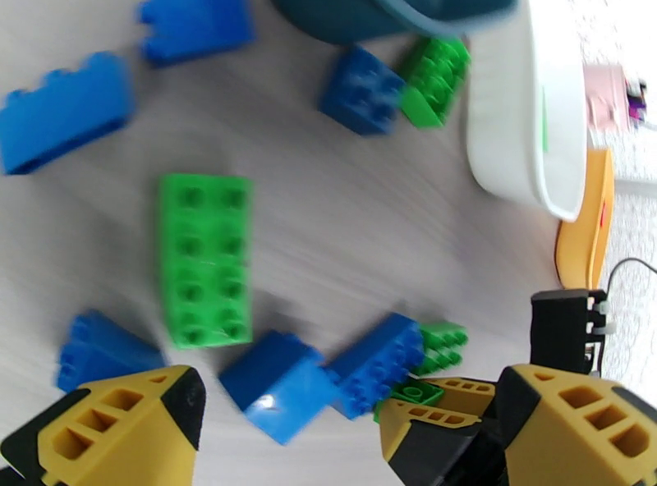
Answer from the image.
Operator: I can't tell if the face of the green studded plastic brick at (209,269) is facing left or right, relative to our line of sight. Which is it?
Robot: Right.
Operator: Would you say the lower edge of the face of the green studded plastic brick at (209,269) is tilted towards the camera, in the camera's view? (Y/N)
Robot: N
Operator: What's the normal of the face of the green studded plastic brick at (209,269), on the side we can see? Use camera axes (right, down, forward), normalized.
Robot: (0.59, 0.12, -0.80)
